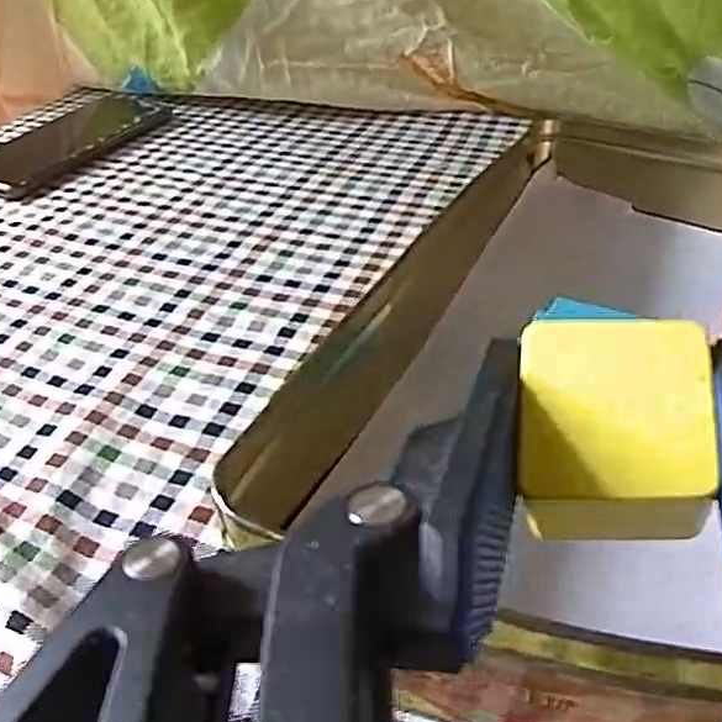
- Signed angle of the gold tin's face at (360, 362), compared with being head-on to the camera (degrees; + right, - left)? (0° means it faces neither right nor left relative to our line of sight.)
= 67
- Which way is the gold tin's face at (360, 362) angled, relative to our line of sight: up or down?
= Down
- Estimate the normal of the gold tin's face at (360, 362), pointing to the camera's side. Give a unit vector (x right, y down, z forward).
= (0.90, 0.22, -0.38)
